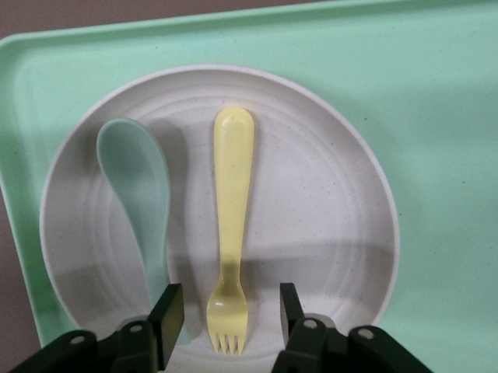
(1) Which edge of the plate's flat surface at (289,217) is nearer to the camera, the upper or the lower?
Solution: The upper edge.
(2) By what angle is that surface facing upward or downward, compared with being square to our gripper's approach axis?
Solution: Downward by 6°.
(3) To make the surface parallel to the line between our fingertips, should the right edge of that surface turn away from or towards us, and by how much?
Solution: Turn it away from us by 4°.
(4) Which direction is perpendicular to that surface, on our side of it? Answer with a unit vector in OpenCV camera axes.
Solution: (-0.07, 0.21, -0.98)
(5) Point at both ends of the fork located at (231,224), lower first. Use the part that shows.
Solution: (226,353) and (235,106)
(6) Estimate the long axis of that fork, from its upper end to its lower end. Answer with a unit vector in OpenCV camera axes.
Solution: (-0.04, 0.98, 0.20)
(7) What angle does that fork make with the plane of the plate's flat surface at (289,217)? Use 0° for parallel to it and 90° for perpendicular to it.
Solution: 1°.
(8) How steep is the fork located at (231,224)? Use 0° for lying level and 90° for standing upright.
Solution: 0°.
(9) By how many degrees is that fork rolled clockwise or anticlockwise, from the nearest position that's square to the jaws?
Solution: Clockwise by 3°.
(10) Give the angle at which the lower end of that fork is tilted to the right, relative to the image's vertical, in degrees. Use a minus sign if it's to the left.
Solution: -2
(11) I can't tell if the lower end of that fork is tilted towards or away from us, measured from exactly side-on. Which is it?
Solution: Away from us.
